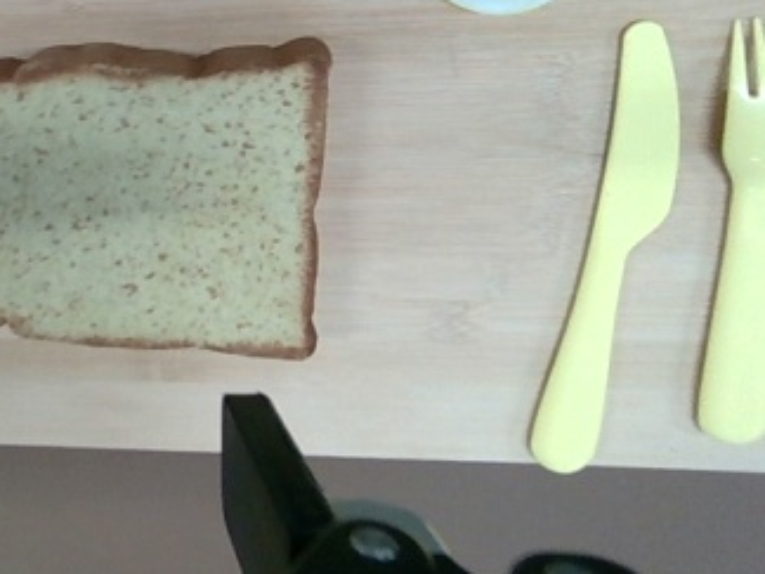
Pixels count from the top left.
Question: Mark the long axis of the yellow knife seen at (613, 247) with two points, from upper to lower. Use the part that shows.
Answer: (672, 25) and (553, 470)

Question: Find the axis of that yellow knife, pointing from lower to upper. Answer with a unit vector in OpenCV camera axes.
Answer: [0.18, -0.86, -0.47]

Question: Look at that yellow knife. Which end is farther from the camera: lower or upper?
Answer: Lower

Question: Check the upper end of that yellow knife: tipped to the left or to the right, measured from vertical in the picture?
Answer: Right

